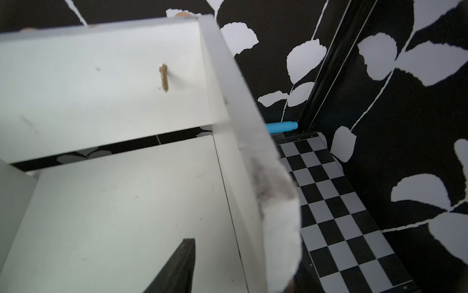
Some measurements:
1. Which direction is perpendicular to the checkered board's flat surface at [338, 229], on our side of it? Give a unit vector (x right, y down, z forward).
[0.01, -0.58, -0.81]
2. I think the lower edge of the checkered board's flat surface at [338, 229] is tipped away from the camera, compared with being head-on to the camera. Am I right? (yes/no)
no
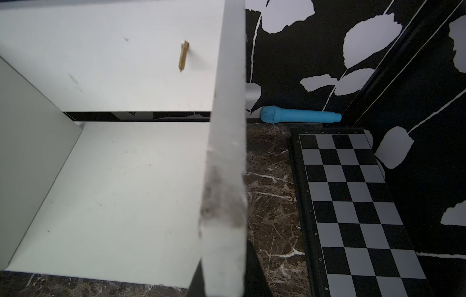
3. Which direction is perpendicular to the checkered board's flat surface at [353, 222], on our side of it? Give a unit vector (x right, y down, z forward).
[-0.04, -0.50, -0.86]
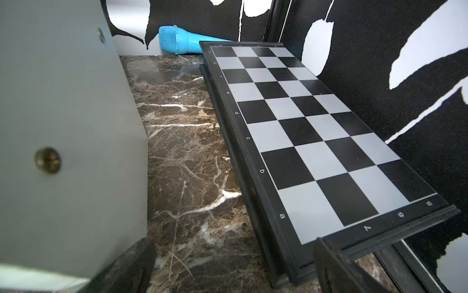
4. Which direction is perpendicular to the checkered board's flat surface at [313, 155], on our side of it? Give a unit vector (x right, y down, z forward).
[0.13, -0.64, -0.76]
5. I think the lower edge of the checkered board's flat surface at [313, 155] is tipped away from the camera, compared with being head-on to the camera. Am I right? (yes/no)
no
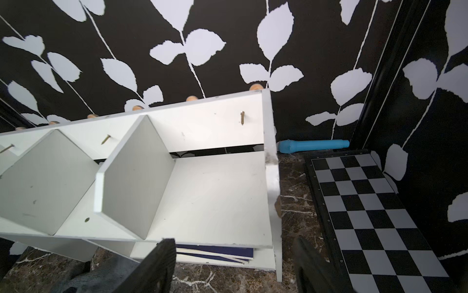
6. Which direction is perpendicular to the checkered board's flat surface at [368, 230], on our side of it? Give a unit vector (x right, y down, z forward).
[-0.22, -0.69, -0.69]
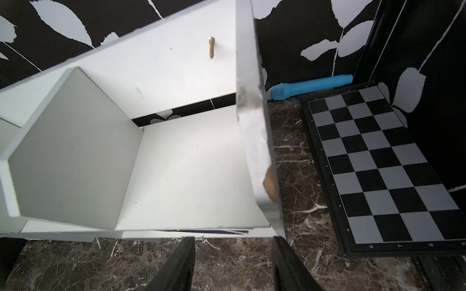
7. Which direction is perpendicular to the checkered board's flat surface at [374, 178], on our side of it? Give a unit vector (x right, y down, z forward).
[-0.30, -0.49, -0.82]
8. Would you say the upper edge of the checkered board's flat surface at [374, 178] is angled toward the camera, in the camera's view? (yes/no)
no
